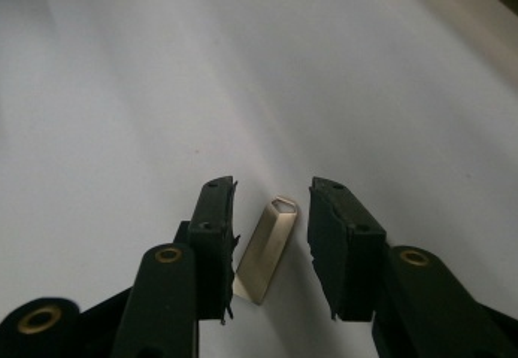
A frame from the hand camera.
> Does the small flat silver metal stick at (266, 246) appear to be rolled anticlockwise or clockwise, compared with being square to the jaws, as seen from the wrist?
Clockwise.
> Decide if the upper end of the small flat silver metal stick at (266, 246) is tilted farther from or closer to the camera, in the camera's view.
Farther.
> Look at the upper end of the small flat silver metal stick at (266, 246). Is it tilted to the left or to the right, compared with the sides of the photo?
Right.
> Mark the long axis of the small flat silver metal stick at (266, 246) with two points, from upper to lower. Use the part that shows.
(286, 197) and (244, 298)
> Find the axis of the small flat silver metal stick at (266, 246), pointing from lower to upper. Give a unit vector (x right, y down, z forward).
(0.39, -0.86, 0.34)
